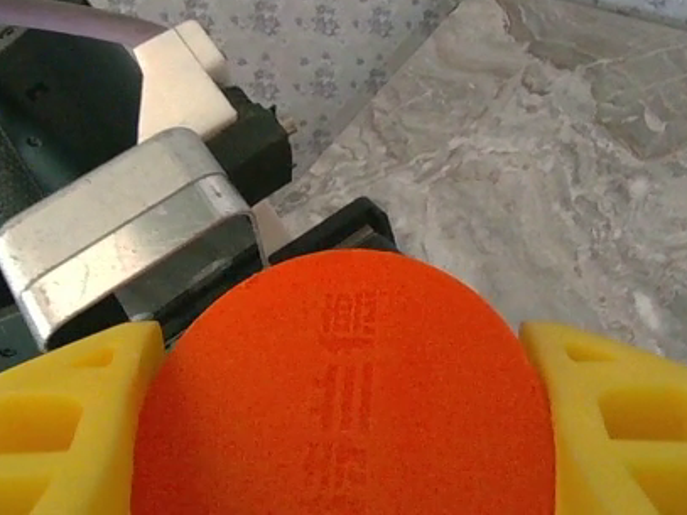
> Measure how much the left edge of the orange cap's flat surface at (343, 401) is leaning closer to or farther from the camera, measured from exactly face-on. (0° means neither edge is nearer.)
5° farther
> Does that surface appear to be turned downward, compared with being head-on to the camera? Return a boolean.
False
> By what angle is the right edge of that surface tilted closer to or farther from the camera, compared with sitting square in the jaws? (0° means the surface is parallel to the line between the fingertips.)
5° closer
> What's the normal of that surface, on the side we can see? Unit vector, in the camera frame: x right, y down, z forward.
[-0.08, -0.47, -0.88]
